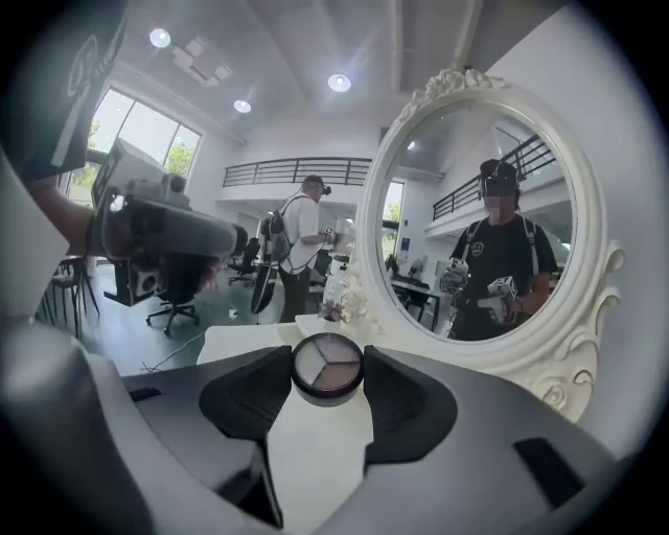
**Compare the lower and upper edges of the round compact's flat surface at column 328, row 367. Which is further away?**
Upper.

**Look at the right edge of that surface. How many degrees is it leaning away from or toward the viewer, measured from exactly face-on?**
Away by 3 degrees.

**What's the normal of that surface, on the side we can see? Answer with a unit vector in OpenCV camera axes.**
x=0.07, y=-0.83, z=-0.55

